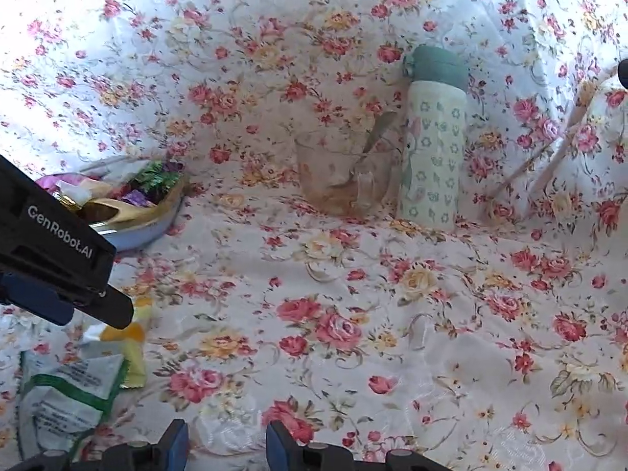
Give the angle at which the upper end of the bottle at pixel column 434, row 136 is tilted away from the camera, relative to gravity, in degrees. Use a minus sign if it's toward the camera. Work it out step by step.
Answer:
Ends: upper column 439, row 47; lower column 421, row 225
Axis, lower to upper (right, down, forward): x=0.14, y=-0.97, z=-0.18
Up: x=0.01, y=-0.89, z=-0.46
Result: 18
